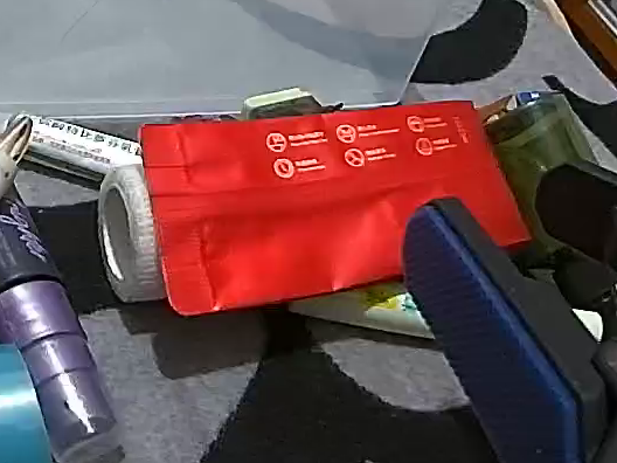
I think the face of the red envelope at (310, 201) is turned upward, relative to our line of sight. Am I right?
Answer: Yep.
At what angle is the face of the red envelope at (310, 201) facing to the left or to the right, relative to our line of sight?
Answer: 27° right.
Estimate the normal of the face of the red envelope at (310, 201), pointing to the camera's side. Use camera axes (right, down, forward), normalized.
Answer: [0.43, -0.35, -0.83]
